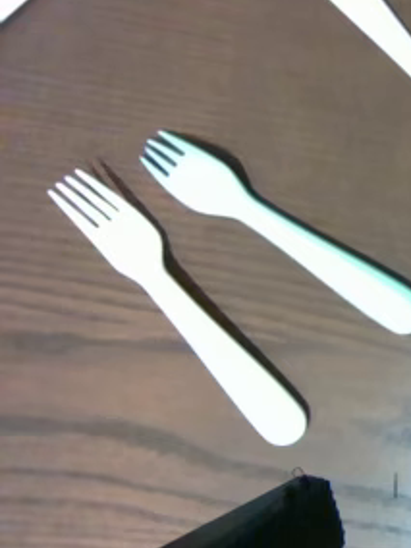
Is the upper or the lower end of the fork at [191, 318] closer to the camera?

lower

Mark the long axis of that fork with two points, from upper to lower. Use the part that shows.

[67, 174] and [296, 441]

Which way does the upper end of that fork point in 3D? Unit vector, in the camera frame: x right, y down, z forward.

x=-0.55, y=-0.77, z=0.33

